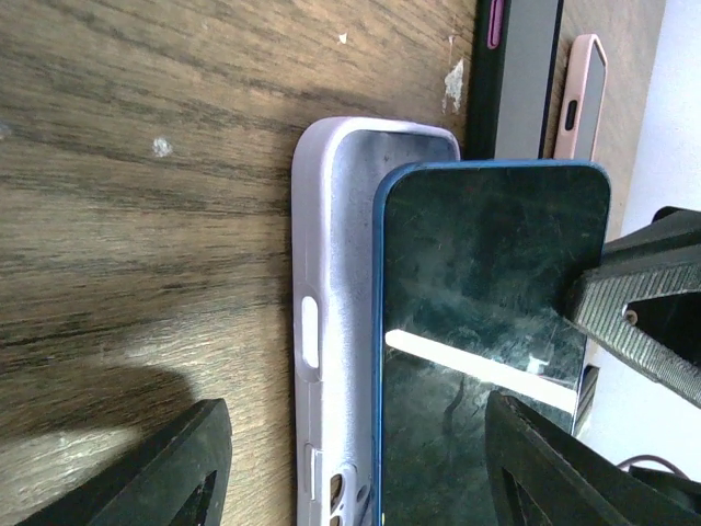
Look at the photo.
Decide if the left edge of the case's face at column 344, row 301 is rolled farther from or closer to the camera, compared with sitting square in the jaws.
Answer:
closer to the camera
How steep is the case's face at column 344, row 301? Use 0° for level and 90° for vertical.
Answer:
5 degrees
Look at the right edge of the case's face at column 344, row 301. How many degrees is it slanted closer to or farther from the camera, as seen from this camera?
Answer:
farther from the camera by 56 degrees
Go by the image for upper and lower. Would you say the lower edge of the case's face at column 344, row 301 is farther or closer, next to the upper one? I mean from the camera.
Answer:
farther
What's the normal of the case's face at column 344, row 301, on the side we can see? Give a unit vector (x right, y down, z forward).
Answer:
x=0.82, y=0.15, z=-0.55
